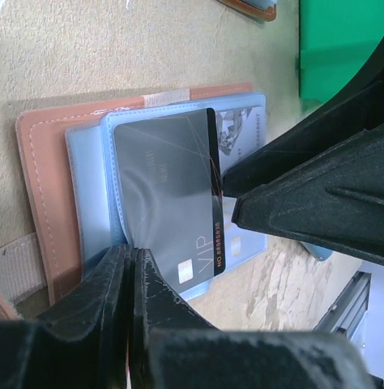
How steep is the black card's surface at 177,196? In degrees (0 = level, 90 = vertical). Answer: 12°
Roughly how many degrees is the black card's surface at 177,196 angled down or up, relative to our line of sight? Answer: 10° down
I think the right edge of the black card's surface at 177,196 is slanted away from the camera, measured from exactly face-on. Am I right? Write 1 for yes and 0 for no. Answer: 1
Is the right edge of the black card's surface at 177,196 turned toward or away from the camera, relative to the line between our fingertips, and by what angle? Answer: 35° away from the camera
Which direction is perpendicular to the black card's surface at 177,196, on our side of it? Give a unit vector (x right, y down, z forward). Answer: [0.67, 0.13, -0.73]
